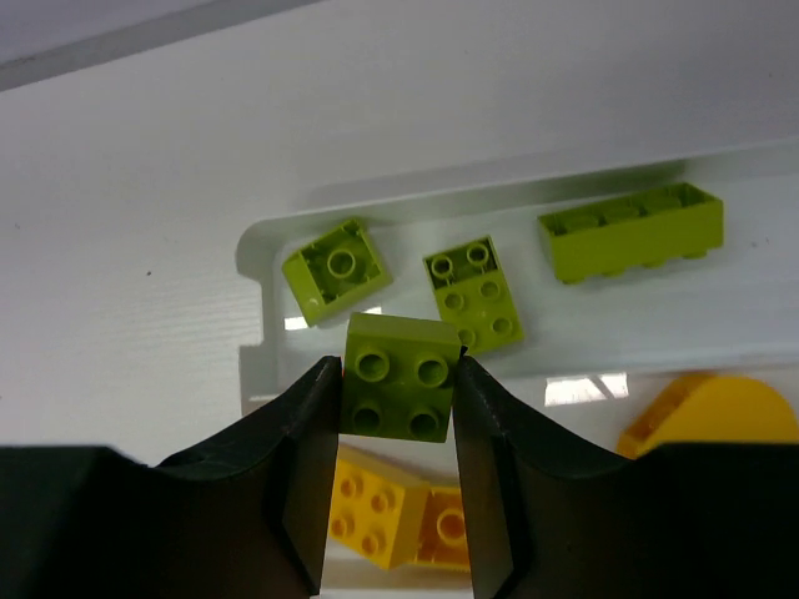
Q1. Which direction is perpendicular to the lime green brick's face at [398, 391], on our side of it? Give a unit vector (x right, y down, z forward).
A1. (0.04, 0.28, -0.96)

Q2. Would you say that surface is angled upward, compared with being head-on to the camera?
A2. No.

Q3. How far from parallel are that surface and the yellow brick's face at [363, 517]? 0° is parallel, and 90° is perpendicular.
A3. 41°.

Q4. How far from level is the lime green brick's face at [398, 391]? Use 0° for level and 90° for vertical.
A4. 27°.

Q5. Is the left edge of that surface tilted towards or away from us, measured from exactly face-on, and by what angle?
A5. 3° towards.

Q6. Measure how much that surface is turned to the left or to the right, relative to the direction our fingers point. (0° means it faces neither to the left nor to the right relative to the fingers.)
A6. 4° right.

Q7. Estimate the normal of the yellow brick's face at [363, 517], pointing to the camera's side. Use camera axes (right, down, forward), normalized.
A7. (-0.50, -0.15, -0.85)

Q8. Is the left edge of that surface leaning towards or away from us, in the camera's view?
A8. Away.

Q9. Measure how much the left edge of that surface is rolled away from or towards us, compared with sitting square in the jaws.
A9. 29° away.

